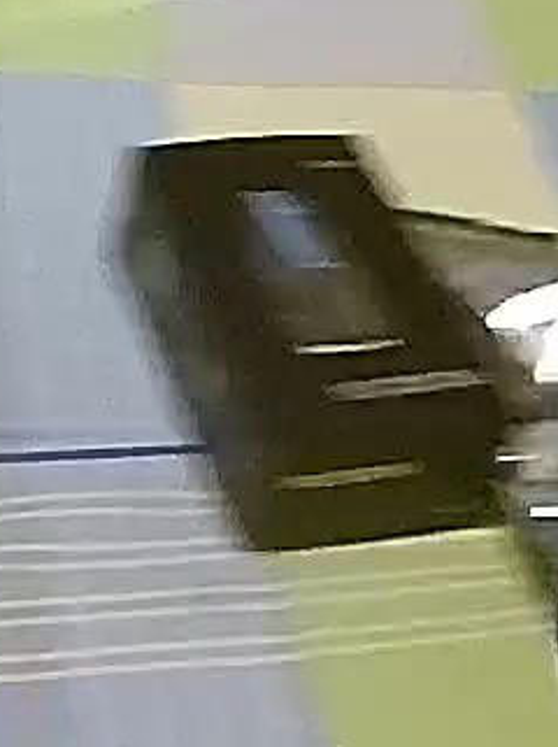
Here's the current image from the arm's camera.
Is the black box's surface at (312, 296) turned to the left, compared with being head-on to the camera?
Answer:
no
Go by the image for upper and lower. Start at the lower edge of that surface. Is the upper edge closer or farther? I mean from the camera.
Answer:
farther
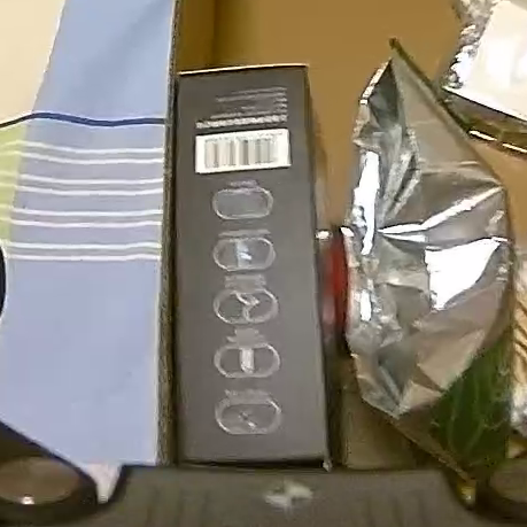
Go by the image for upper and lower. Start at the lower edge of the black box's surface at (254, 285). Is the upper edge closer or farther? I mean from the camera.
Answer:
farther
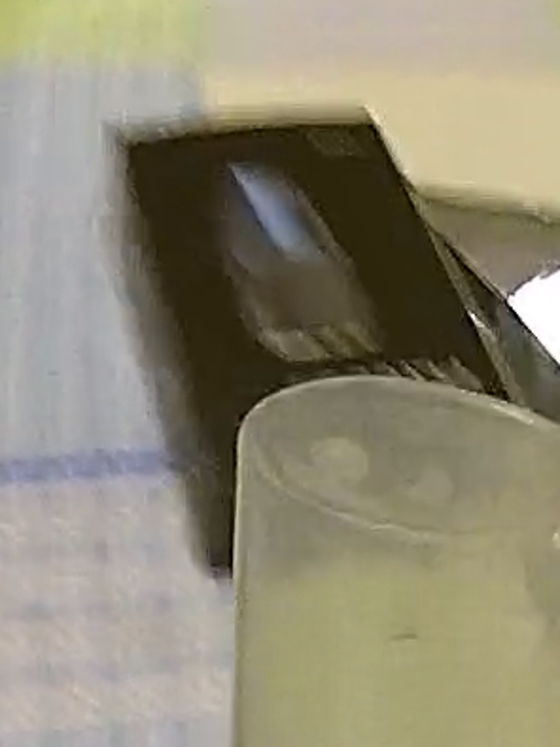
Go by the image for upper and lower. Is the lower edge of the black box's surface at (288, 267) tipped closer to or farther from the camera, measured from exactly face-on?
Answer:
closer
